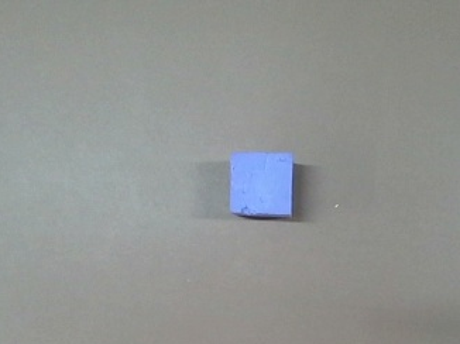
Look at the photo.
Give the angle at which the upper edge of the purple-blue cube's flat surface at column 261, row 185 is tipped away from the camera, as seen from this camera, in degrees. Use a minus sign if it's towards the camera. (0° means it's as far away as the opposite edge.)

5

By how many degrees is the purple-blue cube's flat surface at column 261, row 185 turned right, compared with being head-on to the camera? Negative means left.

-3

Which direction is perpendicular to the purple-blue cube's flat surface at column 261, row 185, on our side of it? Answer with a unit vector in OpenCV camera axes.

x=-0.10, y=-0.11, z=-0.99

